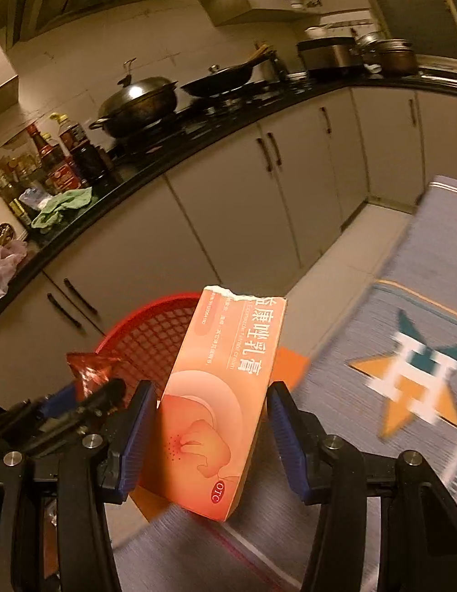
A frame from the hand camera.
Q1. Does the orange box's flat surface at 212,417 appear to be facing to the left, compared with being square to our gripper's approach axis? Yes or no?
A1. Yes

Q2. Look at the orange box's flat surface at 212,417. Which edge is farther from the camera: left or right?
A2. The left edge

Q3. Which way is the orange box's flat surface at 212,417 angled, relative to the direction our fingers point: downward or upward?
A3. Upward

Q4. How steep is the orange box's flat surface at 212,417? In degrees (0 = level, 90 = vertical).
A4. 15 degrees

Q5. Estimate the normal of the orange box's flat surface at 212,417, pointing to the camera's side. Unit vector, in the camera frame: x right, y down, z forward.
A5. (-0.20, -0.49, -0.85)

